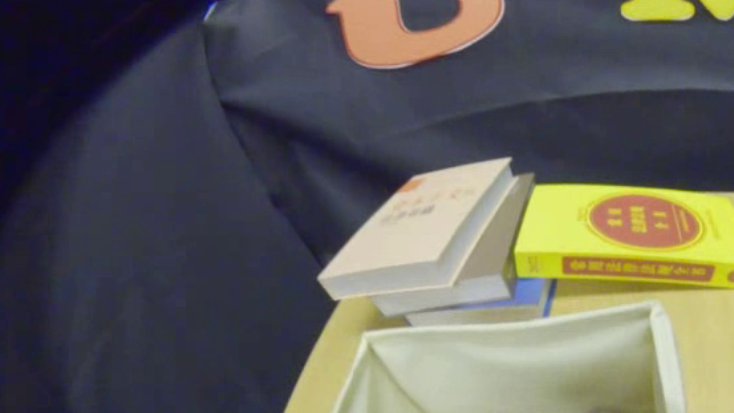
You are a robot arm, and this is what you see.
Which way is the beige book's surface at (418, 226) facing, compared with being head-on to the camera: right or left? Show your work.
Normal (right, down, forward): x=-0.45, y=-0.84, z=-0.30
Result: Left.
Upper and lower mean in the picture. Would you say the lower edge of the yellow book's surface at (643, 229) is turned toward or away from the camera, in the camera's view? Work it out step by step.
Normal (right, down, forward): x=-0.32, y=-0.86, z=-0.40
Result: Toward the camera.
